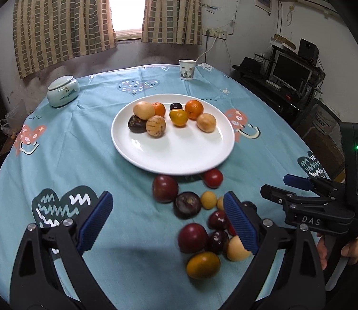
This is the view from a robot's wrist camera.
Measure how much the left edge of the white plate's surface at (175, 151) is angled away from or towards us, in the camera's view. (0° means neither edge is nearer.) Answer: towards us by 7°
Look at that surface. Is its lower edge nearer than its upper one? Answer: yes
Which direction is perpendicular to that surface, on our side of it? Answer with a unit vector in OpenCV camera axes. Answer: x=0.10, y=-0.66, z=-0.75
